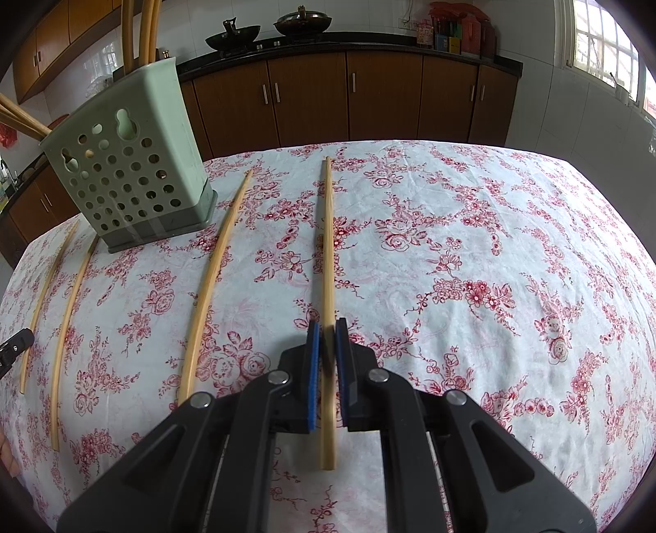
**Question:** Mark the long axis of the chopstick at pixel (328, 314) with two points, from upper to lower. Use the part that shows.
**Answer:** (328, 157) and (328, 470)

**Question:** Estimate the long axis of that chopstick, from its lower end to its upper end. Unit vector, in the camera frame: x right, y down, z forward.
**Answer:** x=0.00, y=-0.77, z=0.63

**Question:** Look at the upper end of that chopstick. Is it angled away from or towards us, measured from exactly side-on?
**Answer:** away from us

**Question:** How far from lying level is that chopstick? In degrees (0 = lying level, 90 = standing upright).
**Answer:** 1°

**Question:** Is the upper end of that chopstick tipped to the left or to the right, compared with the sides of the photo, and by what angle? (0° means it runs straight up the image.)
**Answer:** 0°

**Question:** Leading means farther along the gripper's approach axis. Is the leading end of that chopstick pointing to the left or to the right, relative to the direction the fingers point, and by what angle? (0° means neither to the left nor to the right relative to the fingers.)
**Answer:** 0°

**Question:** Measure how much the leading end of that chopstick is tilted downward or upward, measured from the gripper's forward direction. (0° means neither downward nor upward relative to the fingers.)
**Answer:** 36° upward

